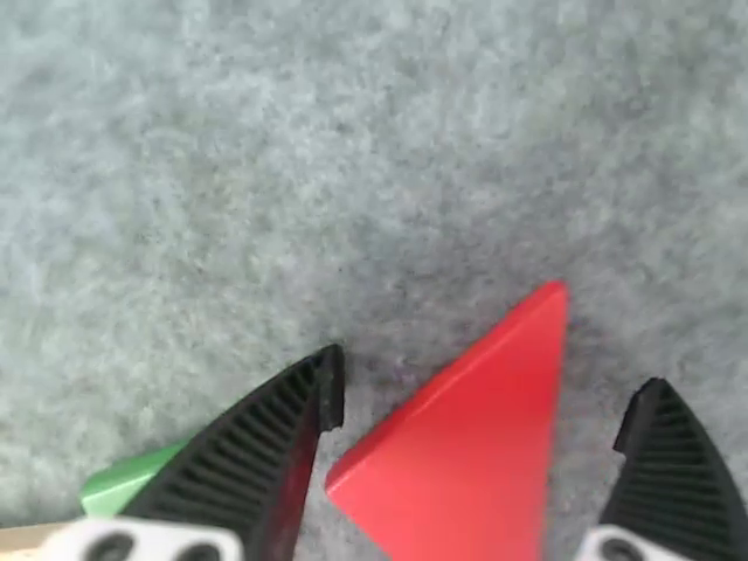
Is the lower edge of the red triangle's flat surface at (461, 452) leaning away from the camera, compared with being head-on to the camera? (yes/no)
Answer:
Yes
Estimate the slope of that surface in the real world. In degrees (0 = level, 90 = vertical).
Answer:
2 degrees
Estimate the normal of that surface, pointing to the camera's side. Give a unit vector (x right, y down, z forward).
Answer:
[0.03, 0.25, -0.97]
